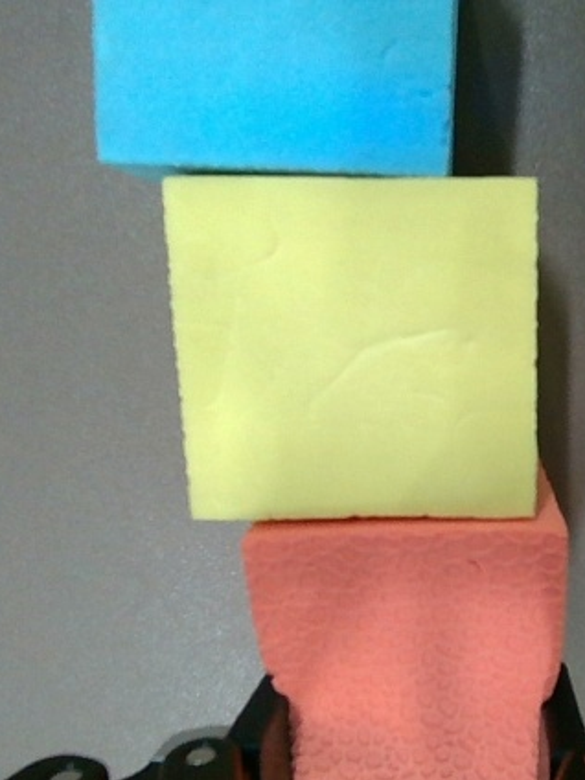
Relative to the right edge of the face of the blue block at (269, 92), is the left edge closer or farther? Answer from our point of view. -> Farther
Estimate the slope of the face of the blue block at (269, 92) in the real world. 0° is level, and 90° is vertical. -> 1°
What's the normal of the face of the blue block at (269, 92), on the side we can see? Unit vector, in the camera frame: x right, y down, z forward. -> (-0.16, 0.14, -0.98)
